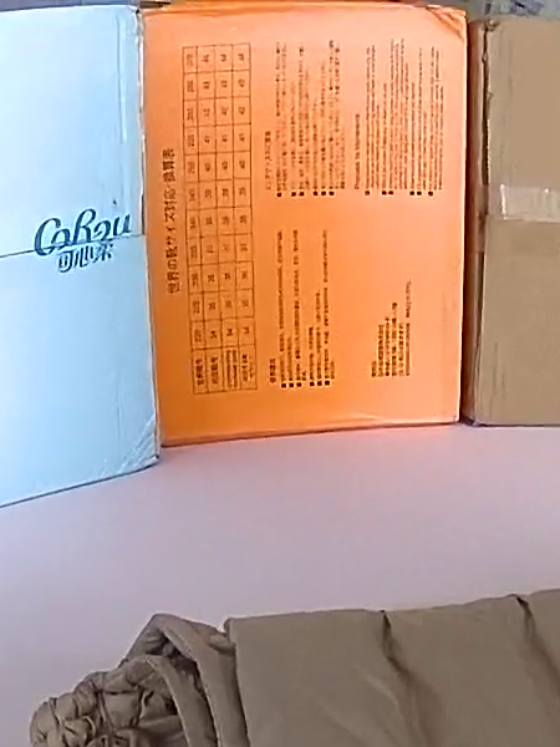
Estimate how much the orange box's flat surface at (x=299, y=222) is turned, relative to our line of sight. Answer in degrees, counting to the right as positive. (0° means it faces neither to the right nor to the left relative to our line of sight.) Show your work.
Normal (right, down, forward): (0.11, 0.16, -0.98)
Result: 7
